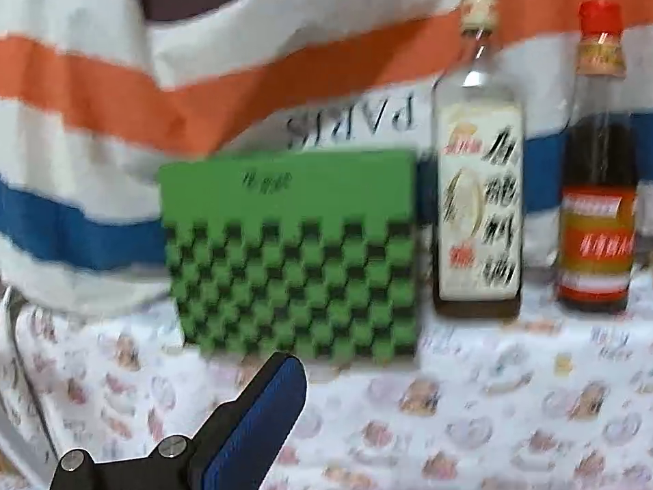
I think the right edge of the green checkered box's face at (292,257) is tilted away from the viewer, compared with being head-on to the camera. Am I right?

No.

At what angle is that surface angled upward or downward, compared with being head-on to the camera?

Downward by 17°.

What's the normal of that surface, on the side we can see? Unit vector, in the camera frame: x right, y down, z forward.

(-0.23, 0.25, -0.94)

